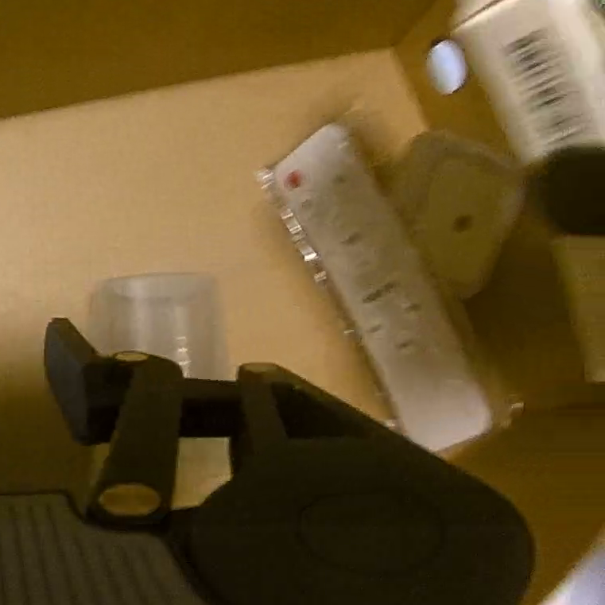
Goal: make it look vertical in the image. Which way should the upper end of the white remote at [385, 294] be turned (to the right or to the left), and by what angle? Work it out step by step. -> Ends: upper [301, 143]; lower [450, 452]
Result: turn it right by 26 degrees
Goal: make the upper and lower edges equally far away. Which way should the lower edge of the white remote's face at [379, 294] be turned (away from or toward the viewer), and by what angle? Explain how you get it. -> Normal (right, down, forward): x=0.03, y=-0.04, z=-1.00
Result: turn it away from the viewer by 3 degrees
